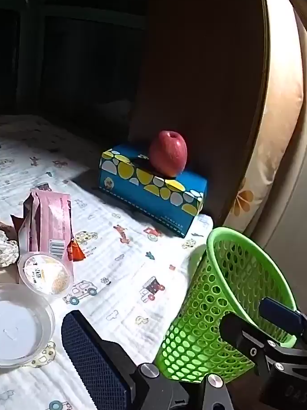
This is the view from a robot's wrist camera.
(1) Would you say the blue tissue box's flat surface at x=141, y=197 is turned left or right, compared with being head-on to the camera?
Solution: Left
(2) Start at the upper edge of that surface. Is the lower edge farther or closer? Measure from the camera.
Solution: Farther
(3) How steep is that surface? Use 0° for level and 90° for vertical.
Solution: 82 deg
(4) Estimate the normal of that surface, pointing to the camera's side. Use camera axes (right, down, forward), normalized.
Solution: x=-0.33, y=0.43, z=-0.84
